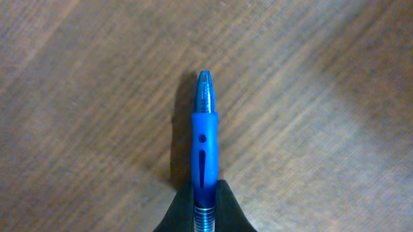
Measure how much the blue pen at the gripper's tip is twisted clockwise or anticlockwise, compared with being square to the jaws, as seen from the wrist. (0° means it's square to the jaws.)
1 deg anticlockwise.

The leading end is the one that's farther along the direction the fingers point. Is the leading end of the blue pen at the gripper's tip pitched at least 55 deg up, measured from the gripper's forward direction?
Yes.

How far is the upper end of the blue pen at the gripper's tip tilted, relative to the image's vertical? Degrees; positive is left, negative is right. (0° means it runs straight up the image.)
0

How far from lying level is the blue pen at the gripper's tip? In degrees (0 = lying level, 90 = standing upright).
8 deg.

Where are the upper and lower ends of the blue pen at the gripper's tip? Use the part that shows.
x=204, y=71 and x=205, y=231

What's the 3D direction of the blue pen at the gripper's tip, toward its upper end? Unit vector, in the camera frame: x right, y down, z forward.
(-0.01, -1.00, -0.02)

